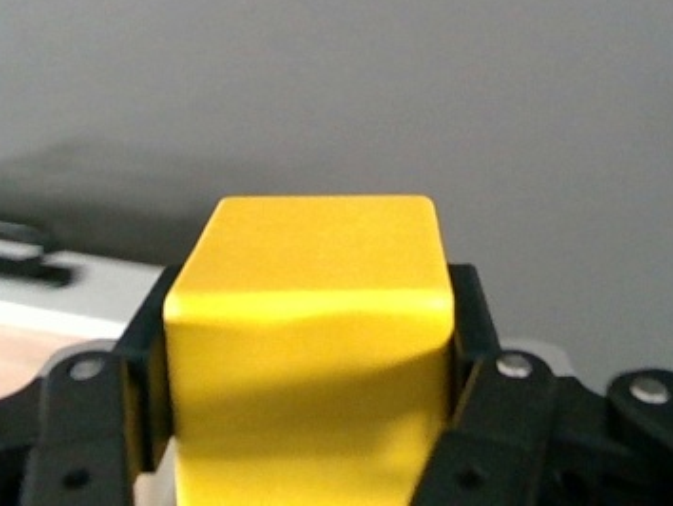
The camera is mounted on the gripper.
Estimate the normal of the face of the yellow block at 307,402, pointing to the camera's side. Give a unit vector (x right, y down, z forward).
x=-0.05, y=0.44, z=-0.90

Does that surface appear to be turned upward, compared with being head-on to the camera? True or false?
False

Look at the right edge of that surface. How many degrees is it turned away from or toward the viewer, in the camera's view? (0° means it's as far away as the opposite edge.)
Toward by 6°

